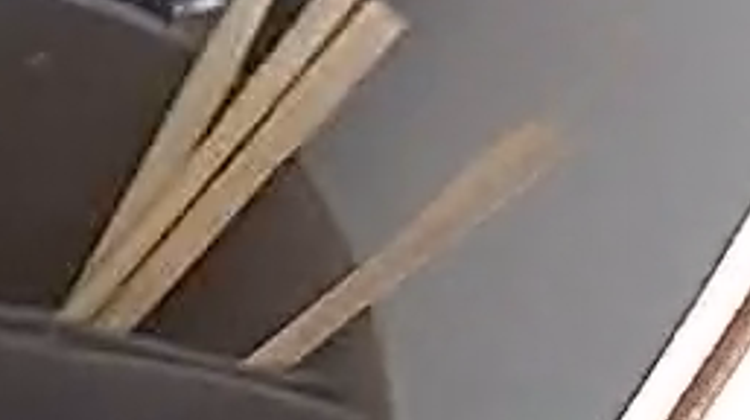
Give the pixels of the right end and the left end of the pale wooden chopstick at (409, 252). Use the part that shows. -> (558, 128) and (256, 375)
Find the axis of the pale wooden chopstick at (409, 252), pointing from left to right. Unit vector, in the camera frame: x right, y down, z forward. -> [0.78, -0.62, -0.03]
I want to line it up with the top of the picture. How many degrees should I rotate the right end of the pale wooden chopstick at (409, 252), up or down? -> turn it 39° down
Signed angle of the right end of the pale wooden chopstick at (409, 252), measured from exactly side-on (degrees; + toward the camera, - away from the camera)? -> 1
